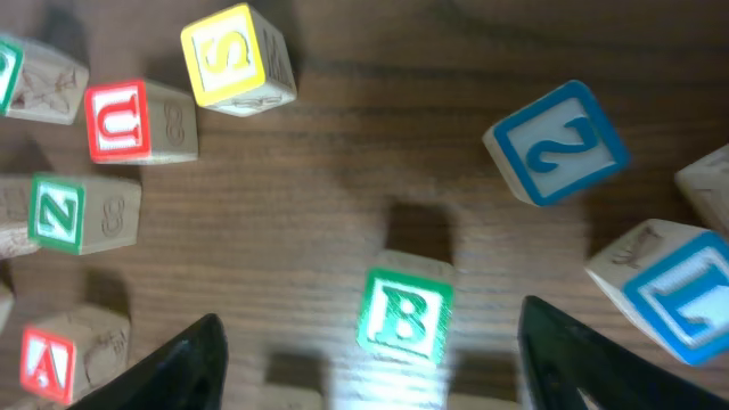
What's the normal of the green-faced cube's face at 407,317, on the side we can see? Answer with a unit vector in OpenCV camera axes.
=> x=-0.20, y=0.09, z=-0.98
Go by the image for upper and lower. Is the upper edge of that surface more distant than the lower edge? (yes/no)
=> No.
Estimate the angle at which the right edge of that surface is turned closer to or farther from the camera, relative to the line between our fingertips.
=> Closer to the camera by 12 degrees.
